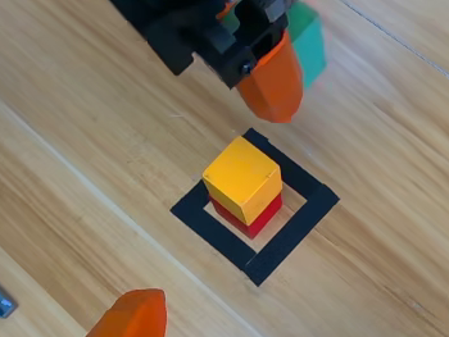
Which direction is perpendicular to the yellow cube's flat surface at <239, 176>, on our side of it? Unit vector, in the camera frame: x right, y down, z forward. (-0.18, -0.44, -0.88)
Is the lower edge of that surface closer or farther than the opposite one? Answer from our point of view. Closer
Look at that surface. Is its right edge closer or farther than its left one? Closer
